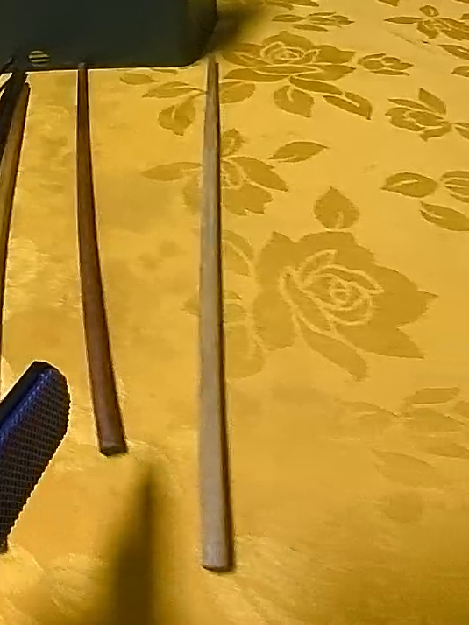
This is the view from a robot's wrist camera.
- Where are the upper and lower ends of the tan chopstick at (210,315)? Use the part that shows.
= (214,56) and (219,571)
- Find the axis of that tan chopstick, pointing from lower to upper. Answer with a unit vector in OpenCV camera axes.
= x=-0.03, y=-0.81, z=0.58
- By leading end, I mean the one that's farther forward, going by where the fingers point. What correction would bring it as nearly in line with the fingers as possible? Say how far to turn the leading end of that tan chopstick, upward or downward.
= Turn it down by 30°.
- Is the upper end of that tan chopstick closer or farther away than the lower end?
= Farther away.
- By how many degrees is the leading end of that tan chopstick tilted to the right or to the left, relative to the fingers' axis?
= Left by 6°.
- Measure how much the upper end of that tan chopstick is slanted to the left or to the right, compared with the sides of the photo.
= Left by 1°.
